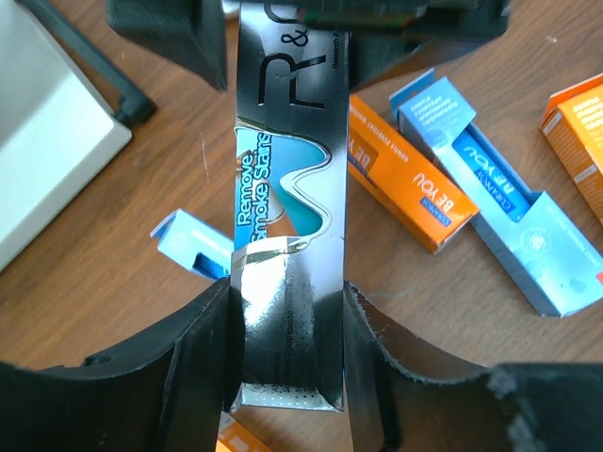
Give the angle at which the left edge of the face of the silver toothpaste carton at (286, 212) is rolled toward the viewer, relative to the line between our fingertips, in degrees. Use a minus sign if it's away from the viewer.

-1

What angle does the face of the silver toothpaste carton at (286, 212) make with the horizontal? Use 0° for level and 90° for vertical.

14 degrees.

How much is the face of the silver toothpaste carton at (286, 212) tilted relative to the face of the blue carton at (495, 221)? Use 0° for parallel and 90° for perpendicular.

14 degrees.

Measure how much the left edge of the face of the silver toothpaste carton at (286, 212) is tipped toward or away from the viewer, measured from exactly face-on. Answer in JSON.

{"direction": "away", "degrees": 3}

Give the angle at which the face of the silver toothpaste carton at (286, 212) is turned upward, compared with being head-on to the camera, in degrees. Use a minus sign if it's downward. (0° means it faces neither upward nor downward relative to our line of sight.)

10

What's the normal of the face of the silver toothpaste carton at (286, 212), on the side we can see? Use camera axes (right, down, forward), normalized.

[-0.02, -0.13, -0.99]

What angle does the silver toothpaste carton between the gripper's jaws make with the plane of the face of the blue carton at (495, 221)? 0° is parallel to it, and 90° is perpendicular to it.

4 degrees.

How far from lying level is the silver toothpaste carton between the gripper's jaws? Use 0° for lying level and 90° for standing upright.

4 degrees.

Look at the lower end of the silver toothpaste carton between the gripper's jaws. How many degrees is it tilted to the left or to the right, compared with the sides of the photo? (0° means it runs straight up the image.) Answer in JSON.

{"direction": "left", "degrees": 1}

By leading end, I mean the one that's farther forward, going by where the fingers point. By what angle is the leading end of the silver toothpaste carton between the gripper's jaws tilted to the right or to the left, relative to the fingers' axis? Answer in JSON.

{"direction": "none", "degrees": 0}

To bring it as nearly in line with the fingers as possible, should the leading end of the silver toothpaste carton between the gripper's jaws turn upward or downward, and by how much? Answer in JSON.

{"turn": "down", "degrees": 35}

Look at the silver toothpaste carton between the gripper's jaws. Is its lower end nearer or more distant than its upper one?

Nearer.

